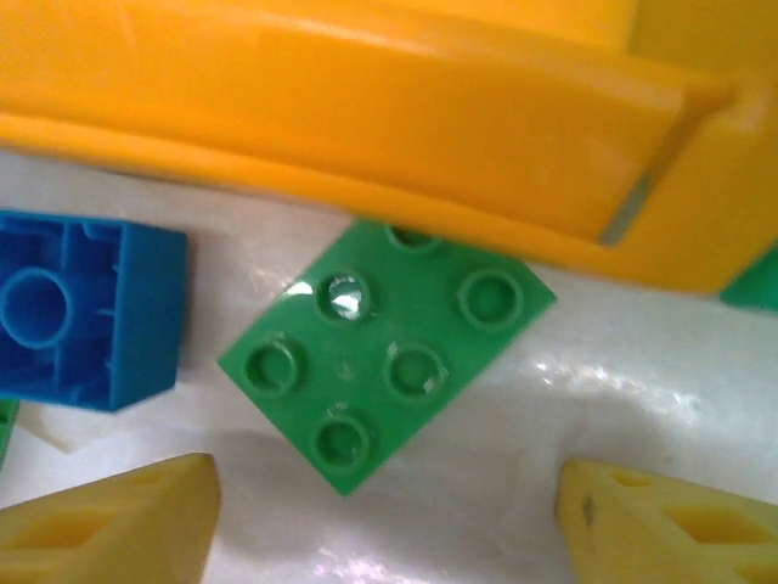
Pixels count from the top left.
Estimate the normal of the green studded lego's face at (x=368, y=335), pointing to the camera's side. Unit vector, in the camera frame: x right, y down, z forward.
x=-0.13, y=0.05, z=-0.99

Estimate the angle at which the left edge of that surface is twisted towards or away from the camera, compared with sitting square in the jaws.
away from the camera by 8°

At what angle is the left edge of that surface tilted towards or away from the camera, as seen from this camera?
away from the camera by 10°

